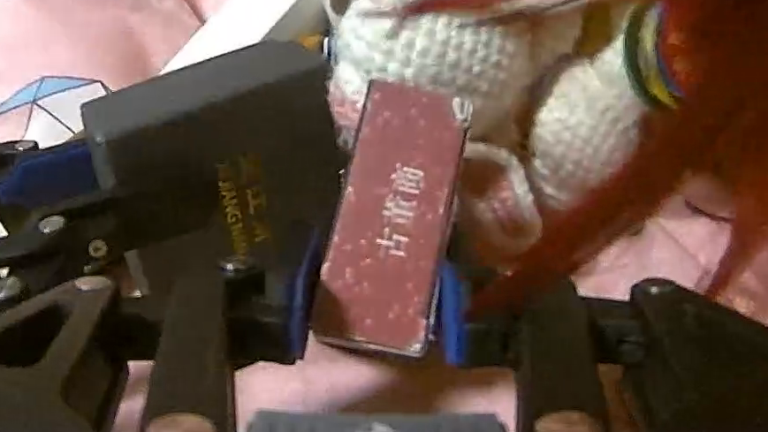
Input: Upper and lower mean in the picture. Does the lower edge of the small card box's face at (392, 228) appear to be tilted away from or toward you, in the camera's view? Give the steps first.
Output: Normal (right, down, forward): x=0.01, y=-0.41, z=-0.91
Result: toward
